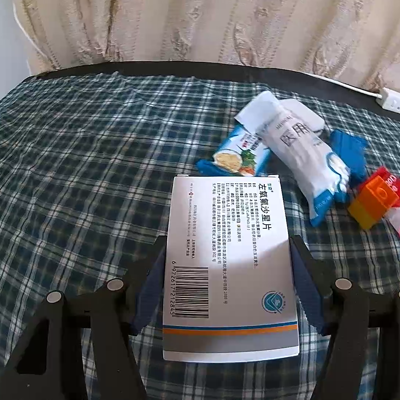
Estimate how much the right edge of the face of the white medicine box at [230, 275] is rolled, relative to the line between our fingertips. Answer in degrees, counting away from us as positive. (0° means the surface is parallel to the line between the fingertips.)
3
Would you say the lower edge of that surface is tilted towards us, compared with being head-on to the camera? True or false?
True
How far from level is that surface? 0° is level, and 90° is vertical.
8 degrees
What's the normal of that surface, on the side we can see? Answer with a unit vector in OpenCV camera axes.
[-0.04, -0.48, -0.88]
